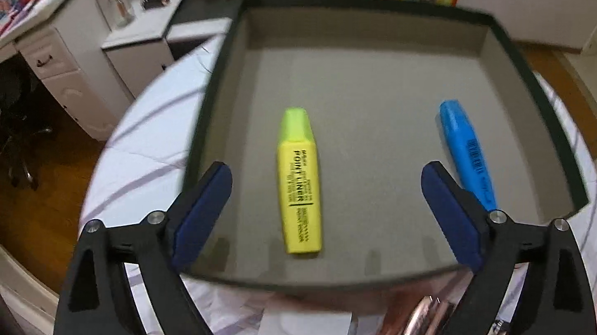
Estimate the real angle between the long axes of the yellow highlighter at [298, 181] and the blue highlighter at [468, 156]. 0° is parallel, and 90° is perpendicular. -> 6°.
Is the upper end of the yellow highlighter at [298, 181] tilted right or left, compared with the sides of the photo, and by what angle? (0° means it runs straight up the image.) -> Left by 3°.
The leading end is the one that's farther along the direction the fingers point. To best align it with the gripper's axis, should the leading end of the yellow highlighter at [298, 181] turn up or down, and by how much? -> Turn it down by 41°.
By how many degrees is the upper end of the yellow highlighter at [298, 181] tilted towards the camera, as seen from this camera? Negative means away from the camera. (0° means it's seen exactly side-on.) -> -16
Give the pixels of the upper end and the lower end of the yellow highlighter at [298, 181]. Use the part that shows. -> [295, 107] and [304, 253]
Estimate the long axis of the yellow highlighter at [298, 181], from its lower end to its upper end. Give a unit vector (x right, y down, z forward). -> [-0.05, -0.95, 0.30]
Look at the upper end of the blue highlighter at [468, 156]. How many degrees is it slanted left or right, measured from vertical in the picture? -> Left by 22°.
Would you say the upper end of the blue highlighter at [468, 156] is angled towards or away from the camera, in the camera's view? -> Away from the camera.
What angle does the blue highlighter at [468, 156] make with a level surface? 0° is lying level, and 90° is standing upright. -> 3°.
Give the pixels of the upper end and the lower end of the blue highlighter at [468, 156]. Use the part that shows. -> [444, 101] and [489, 212]
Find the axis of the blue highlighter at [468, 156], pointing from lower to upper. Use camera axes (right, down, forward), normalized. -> [-0.15, -0.94, 0.32]
